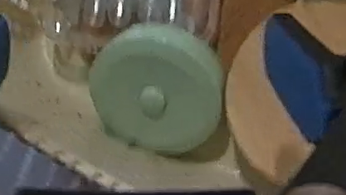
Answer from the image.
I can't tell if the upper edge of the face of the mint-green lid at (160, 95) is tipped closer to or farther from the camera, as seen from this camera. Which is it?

Closer.

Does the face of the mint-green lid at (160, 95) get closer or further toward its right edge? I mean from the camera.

Closer.

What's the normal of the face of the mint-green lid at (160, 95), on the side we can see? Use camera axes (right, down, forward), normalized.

[-0.29, 0.25, -0.92]

